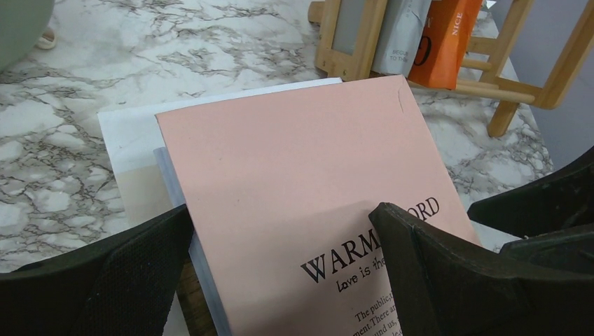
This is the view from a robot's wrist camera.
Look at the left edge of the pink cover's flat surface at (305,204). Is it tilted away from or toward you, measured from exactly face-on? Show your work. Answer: Normal (right, down, forward): (0.42, -0.26, -0.87)
Result: Toward
